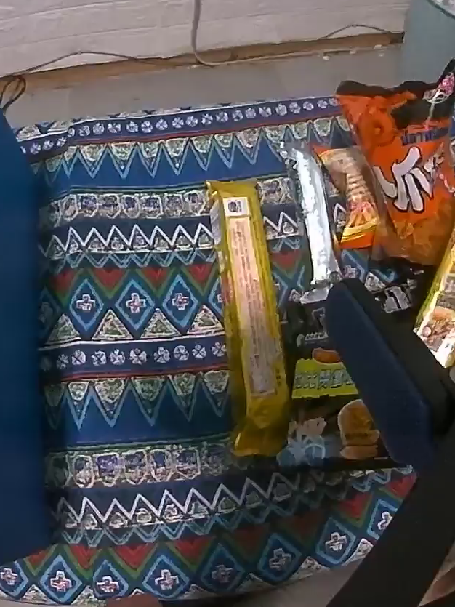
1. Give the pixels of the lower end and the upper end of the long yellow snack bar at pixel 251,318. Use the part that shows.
264,457 and 232,178
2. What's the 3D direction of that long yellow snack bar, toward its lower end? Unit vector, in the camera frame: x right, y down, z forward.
(0.10, 0.94, -0.31)
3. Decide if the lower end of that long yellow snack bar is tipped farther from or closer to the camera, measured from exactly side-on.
Closer
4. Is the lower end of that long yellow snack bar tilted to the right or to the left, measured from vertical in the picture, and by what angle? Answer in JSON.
{"direction": "right", "degrees": 6}
